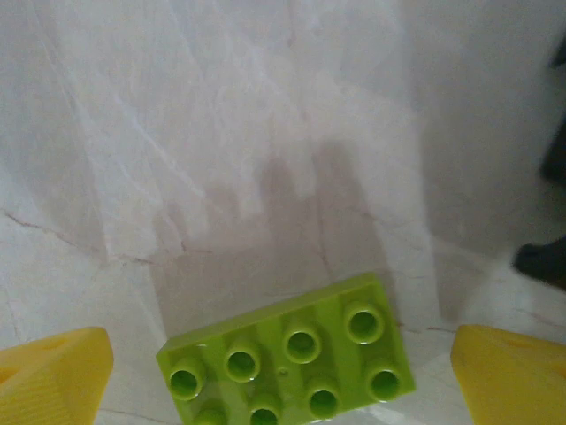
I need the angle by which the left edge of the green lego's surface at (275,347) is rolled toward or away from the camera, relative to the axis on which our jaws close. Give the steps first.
Normal (right, down, forward): [-0.06, 0.07, -1.00]
Line between the fingertips: [1.00, -0.01, 0.01]
Result: away by 4°
